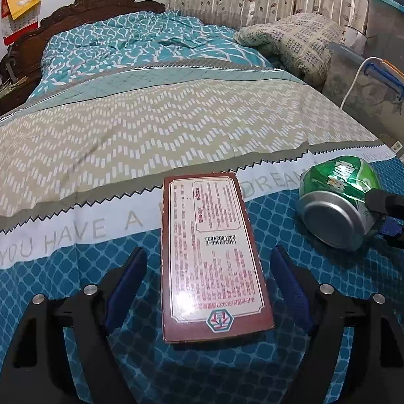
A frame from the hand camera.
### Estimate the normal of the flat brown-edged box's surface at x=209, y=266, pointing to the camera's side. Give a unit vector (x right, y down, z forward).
(0.01, -0.65, -0.76)

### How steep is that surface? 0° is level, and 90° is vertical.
5°

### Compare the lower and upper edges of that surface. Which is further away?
the upper edge

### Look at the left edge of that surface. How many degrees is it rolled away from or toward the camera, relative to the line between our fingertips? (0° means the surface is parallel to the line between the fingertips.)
2° toward the camera

